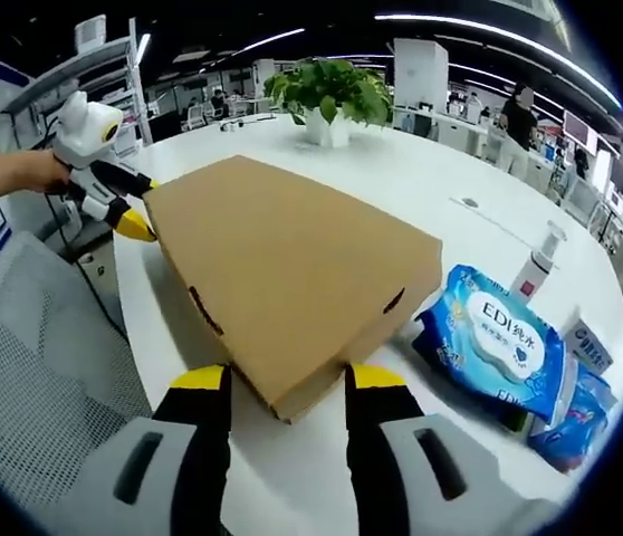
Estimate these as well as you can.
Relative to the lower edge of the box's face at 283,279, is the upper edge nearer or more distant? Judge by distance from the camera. more distant
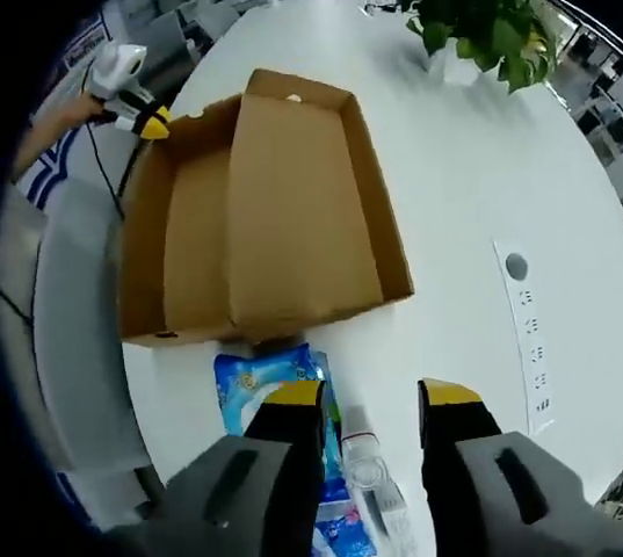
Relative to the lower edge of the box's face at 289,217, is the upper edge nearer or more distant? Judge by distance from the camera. more distant
